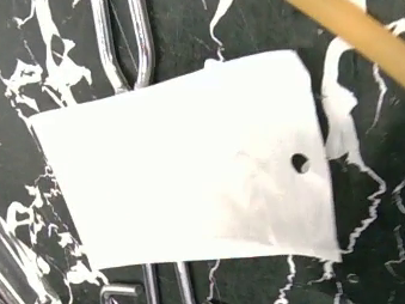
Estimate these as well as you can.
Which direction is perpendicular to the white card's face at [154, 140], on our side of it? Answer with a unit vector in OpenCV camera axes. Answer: (-0.36, 0.33, -0.87)
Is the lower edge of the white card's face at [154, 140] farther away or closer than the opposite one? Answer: farther away
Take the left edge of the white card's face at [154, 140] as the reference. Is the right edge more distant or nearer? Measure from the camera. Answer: nearer
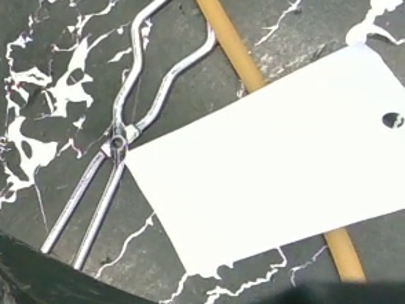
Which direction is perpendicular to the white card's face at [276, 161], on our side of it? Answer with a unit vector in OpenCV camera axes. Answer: (-0.23, 0.13, -0.97)
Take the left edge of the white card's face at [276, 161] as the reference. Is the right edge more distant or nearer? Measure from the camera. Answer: nearer
